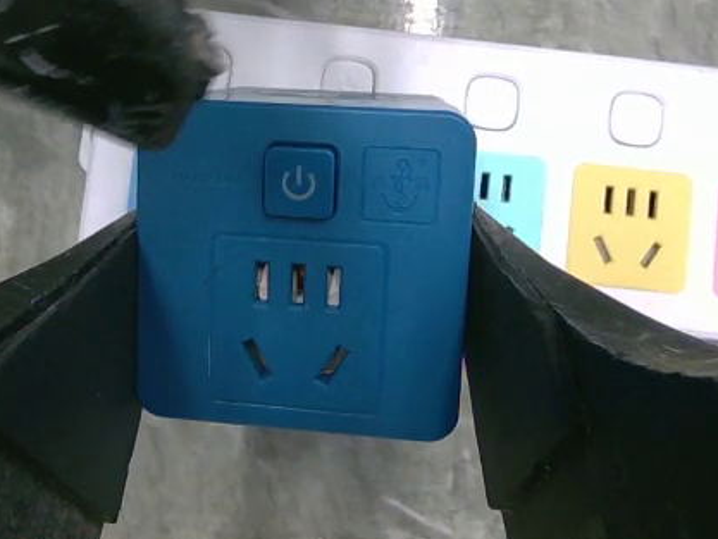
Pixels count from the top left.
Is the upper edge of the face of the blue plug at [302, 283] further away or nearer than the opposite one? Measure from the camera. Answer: nearer
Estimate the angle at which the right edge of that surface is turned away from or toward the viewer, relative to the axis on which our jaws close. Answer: 3° toward
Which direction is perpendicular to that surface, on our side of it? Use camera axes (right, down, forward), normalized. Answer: (-0.03, 0.25, -0.97)
